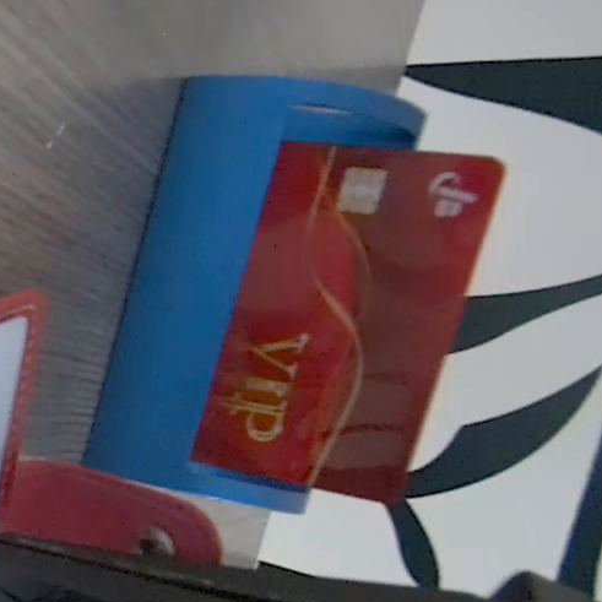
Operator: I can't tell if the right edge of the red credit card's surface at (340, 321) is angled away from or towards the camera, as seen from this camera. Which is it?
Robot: away
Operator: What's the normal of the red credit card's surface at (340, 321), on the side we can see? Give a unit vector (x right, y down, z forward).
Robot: [0.41, -0.08, -0.91]
